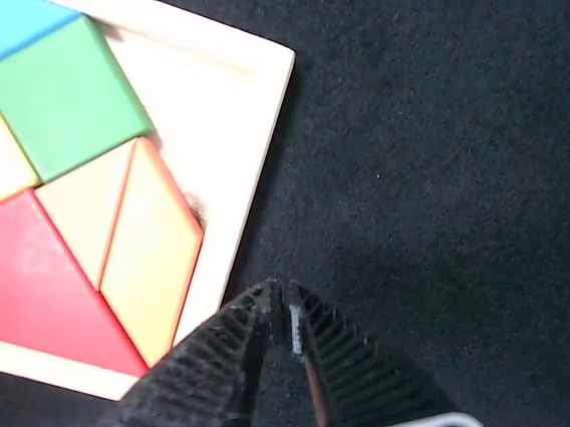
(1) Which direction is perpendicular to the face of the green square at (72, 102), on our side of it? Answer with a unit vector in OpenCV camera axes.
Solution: (0.00, 0.08, -1.00)
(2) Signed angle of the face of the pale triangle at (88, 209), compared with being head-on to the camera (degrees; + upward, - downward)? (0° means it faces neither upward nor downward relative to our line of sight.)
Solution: -5
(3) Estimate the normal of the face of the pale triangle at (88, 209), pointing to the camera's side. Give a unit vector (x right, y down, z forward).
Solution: (-0.02, 0.08, -1.00)
